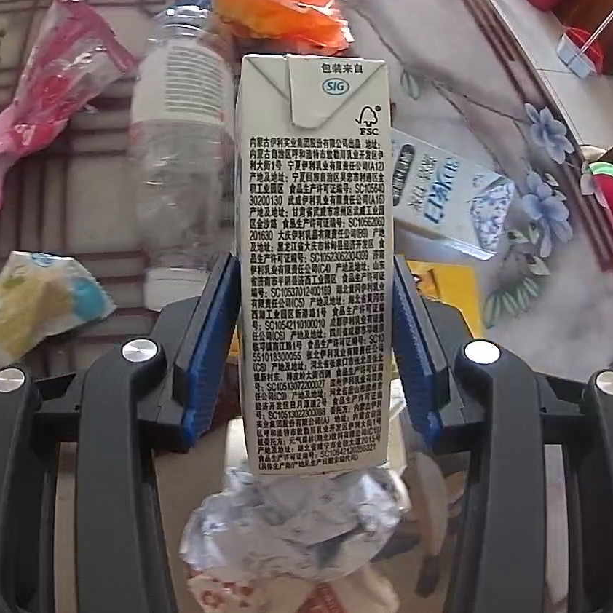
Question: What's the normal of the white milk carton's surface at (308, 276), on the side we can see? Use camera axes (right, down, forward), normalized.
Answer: x=0.17, y=0.22, z=-0.96

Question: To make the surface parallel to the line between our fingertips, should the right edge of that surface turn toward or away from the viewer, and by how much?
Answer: turn it 10° toward the viewer

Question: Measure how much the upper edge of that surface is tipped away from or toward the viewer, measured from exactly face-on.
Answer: 9° toward

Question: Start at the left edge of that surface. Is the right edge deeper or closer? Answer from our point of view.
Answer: deeper

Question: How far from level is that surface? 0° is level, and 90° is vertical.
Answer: 27°

